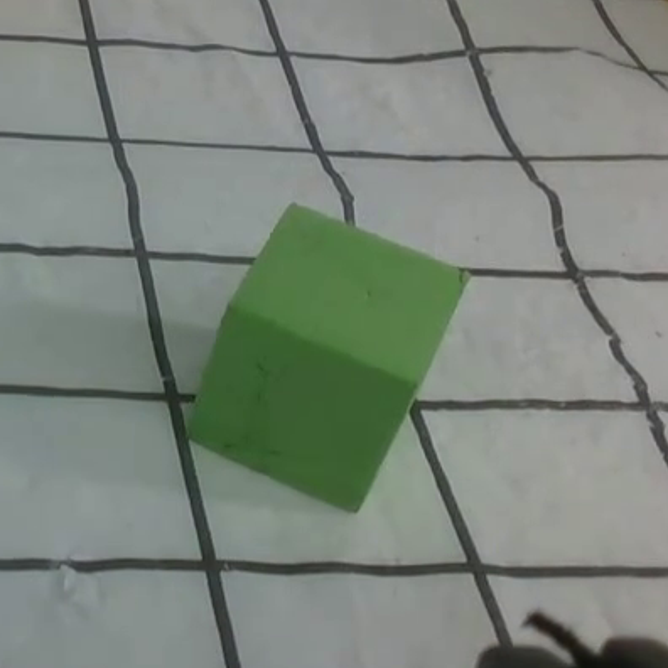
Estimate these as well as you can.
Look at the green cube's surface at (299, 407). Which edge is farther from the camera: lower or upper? lower
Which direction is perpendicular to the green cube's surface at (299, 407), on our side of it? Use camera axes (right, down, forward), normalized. x=-0.29, y=0.55, z=-0.78
